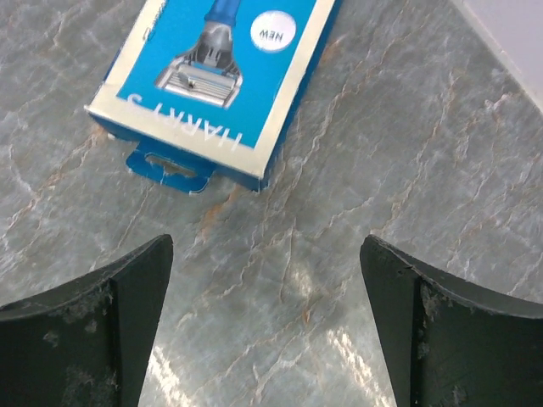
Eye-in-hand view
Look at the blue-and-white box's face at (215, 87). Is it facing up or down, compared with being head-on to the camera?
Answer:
up
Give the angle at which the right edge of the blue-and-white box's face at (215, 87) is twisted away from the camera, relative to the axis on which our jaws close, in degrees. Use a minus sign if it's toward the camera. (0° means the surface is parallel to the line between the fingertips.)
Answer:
2
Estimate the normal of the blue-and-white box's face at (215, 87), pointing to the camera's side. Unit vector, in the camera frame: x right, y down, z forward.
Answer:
[0.05, -0.18, -0.98]
